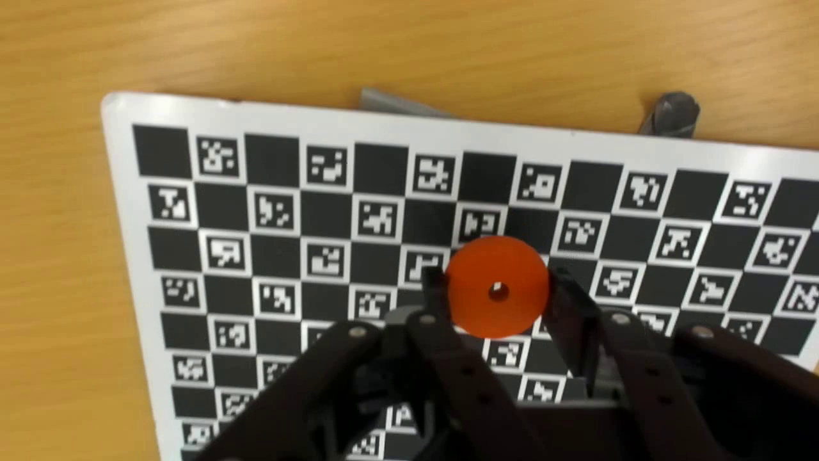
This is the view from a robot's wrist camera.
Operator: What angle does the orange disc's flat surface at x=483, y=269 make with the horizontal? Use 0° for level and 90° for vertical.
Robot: 13 degrees
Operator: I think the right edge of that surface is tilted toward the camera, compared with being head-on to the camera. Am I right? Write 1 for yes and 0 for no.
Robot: 0
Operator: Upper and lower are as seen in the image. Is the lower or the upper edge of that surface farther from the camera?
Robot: the lower edge
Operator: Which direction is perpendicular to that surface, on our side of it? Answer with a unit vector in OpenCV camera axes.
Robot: (0.08, 0.19, -0.98)
